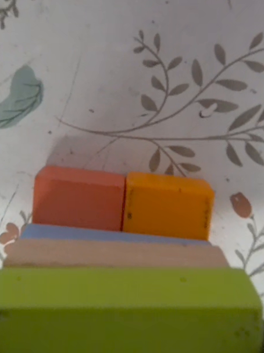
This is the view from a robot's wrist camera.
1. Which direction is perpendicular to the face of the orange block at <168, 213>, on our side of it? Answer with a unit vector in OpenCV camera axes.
[-0.01, 0.22, -0.98]
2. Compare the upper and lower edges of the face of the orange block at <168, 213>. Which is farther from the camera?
The lower edge.
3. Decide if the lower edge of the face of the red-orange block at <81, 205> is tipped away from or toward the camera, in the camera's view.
Away from the camera.
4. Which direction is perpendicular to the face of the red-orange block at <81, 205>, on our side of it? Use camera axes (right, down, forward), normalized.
[0.02, 0.25, -0.97]
